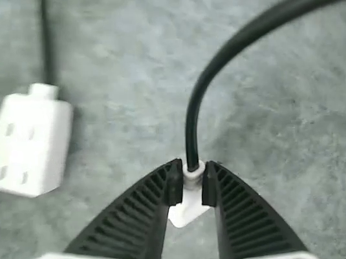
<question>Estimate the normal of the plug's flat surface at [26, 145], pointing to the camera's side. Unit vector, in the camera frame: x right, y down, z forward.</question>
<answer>(-0.06, 0.04, -1.00)</answer>
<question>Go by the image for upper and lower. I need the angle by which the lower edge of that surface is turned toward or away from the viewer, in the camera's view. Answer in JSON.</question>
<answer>{"direction": "away", "degrees": 5}</answer>
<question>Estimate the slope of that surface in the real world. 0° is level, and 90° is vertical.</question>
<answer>10 deg.</answer>
